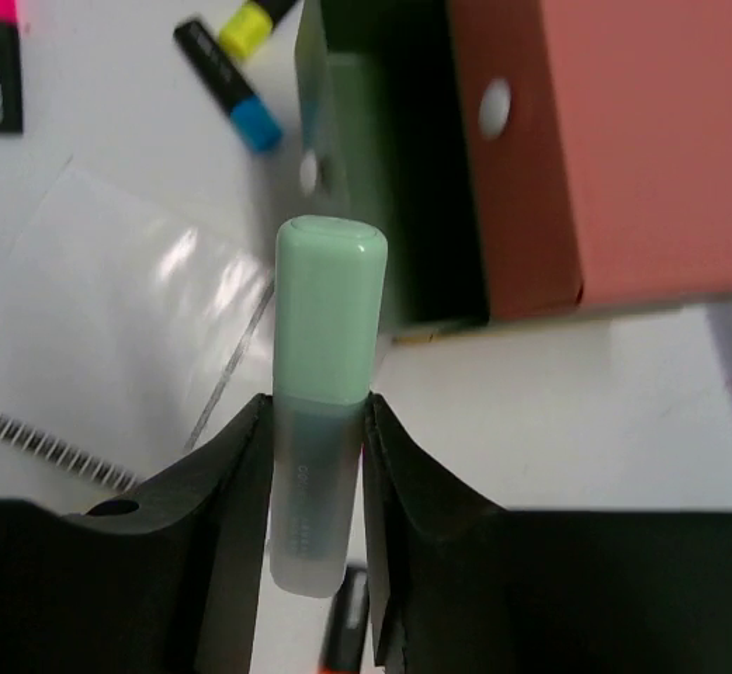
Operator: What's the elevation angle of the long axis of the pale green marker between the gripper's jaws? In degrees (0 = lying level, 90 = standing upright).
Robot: 27°
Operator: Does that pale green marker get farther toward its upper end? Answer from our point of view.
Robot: no
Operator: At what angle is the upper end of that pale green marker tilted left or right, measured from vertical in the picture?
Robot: 3° right
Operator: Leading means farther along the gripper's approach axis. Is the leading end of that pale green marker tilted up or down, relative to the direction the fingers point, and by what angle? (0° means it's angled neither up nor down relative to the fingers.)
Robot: 62° up
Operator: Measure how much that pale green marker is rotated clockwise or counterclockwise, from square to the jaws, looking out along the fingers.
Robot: 3° clockwise
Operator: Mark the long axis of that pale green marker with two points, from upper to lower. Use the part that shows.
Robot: <328, 218> and <311, 595>
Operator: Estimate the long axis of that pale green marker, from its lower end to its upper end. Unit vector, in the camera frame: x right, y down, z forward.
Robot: x=0.07, y=-0.93, z=-0.36
